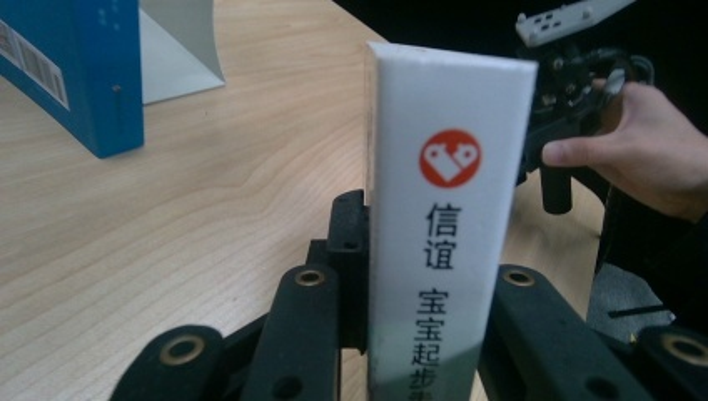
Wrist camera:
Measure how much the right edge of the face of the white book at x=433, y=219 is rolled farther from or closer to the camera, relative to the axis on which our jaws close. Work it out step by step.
Normal (right, down, forward): [-0.04, 0.40, -0.91]
Line between the fingertips: [1.00, 0.01, 0.00]
Result: 2° closer

